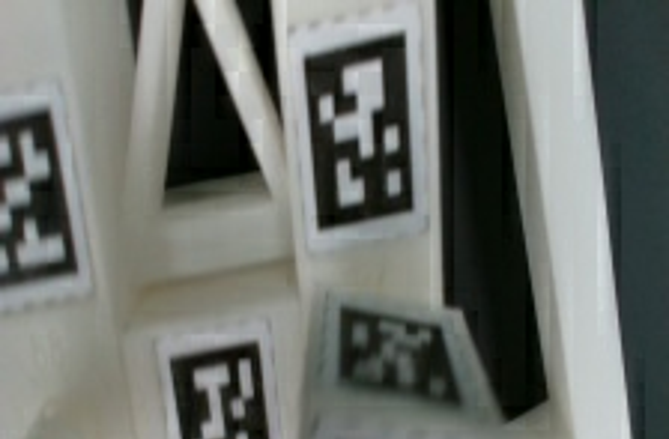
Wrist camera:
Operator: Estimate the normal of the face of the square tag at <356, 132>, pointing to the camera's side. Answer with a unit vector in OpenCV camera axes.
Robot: x=-0.02, y=0.22, z=-0.98
